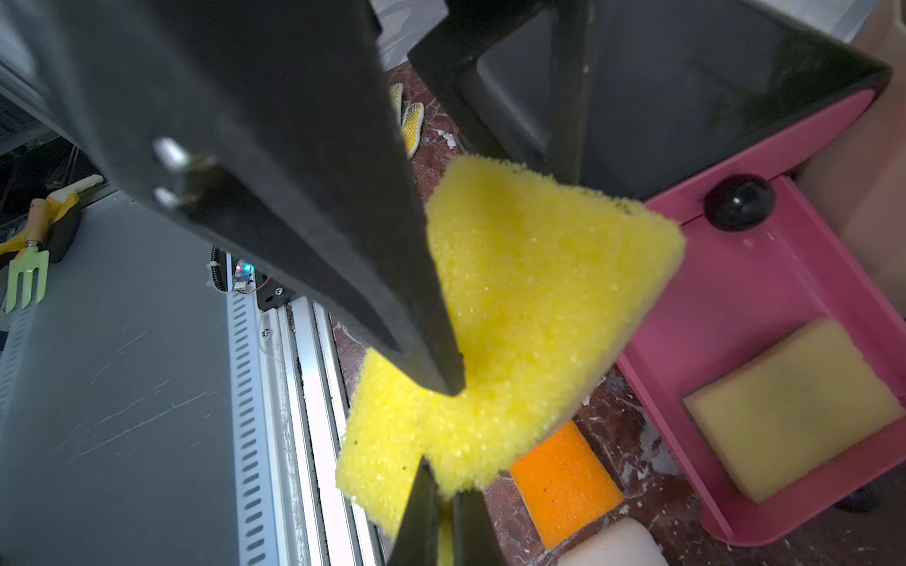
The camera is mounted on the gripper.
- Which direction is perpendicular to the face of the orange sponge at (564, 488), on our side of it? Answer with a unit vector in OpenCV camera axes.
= (-0.17, -0.41, -0.90)
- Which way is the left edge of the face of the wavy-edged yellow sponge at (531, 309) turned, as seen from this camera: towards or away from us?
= away from us
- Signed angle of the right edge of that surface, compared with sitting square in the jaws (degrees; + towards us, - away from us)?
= 28
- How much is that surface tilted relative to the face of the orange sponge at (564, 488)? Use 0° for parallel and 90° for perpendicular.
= 18 deg
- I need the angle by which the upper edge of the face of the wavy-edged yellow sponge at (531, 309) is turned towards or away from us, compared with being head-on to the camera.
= 13 deg away from us
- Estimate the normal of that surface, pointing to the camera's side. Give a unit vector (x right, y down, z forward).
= (-0.45, -0.28, -0.85)
